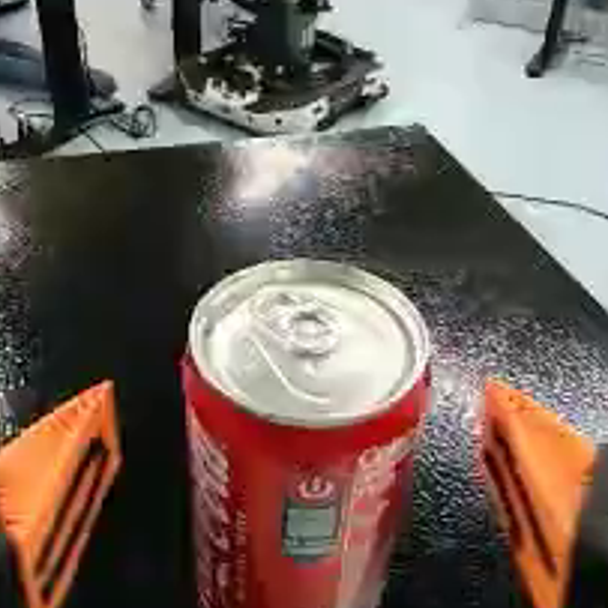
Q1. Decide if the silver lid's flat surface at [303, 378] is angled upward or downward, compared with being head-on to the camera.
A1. up

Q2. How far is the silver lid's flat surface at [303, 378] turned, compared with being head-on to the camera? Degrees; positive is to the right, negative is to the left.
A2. 5

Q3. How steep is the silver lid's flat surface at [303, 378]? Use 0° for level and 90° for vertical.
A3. 3°

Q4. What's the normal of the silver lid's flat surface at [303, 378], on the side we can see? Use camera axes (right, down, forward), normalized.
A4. x=0.07, y=-0.75, z=-0.66

